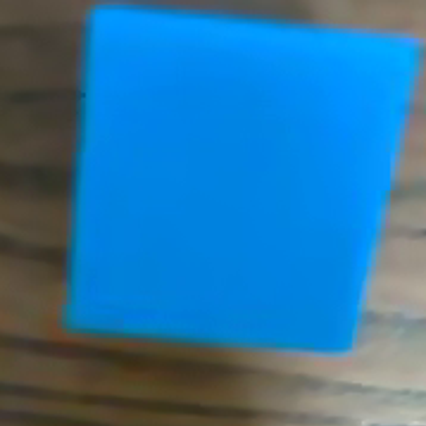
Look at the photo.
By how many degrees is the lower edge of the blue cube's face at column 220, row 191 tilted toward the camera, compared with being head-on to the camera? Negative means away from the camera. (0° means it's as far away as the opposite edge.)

-1

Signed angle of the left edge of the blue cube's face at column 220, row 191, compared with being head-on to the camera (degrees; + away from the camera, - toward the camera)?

-3

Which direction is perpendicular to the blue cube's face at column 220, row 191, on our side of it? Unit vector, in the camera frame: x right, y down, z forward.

(0.04, 0.05, -1.00)

